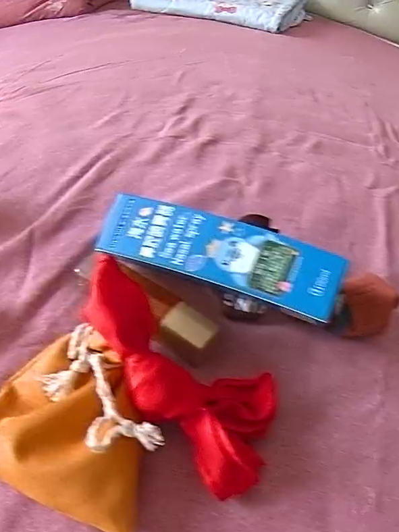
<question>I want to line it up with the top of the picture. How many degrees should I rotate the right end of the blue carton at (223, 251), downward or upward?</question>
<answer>turn it up by 18 degrees</answer>
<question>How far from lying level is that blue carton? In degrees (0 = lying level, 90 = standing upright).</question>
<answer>7 degrees</answer>
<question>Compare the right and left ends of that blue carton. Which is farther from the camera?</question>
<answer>left</answer>
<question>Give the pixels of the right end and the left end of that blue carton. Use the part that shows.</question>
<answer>(341, 295) and (103, 217)</answer>
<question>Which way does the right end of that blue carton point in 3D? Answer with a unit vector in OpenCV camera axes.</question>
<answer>(0.90, 0.32, -0.30)</answer>
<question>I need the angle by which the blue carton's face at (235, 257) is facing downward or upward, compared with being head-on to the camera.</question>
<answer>up by 16 degrees</answer>
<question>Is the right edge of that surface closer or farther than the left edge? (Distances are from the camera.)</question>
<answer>closer</answer>
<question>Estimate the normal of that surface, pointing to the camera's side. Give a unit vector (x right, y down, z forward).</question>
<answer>(-0.22, -0.25, -0.94)</answer>
